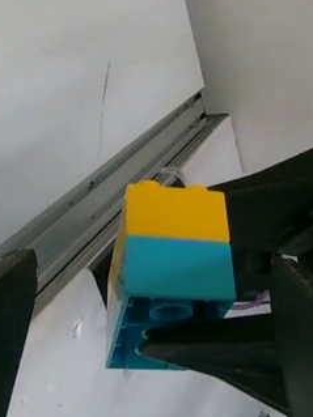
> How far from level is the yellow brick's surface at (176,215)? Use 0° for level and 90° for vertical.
51 degrees.
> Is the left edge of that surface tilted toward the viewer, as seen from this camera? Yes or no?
Yes.
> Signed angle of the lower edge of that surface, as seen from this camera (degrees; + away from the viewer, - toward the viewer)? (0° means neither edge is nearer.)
-32
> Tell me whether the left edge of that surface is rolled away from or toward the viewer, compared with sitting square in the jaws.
Toward.
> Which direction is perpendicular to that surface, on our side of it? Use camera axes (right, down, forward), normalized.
[0.22, -0.52, -0.82]
